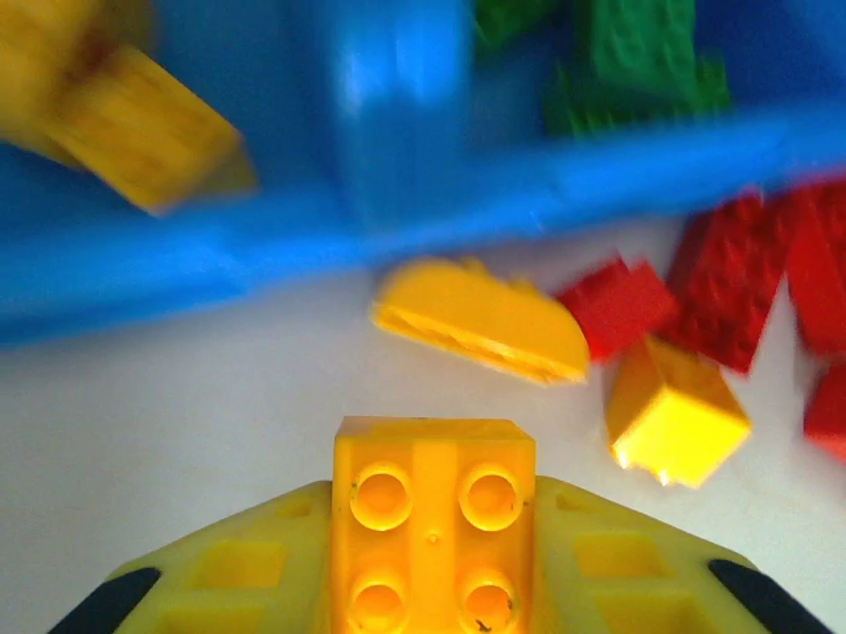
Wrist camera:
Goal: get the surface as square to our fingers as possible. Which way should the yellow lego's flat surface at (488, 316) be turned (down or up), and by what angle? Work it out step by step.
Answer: Normal (right, down, forward): x=0.15, y=-0.13, z=-0.98
Fingers: x=0.01, y=-0.43, z=0.90
Result: turn it 33° down
